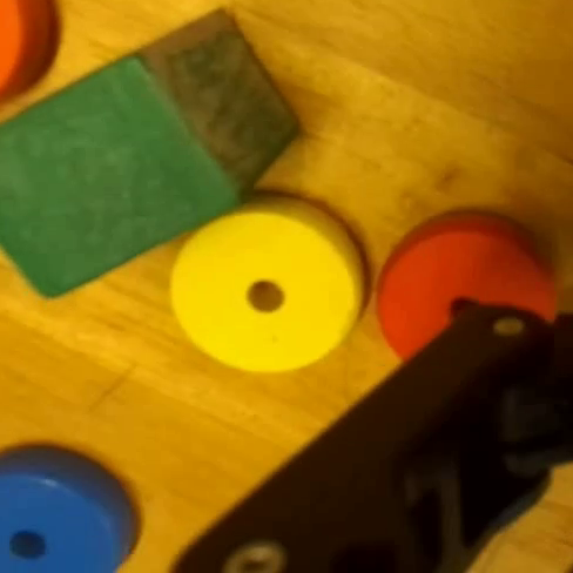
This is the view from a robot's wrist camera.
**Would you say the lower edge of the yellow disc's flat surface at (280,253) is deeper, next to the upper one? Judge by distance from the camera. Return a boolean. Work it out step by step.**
Normal (right, down, forward): x=-0.23, y=0.46, z=-0.86
Result: true

